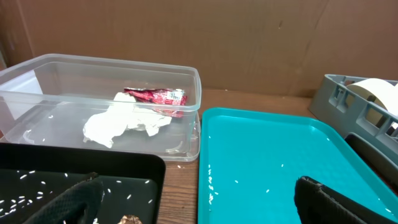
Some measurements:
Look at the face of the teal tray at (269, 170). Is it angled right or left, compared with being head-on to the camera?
right
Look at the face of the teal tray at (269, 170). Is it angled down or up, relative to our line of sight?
up
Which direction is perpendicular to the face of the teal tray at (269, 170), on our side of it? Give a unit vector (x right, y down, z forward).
[0.12, -0.86, -0.50]
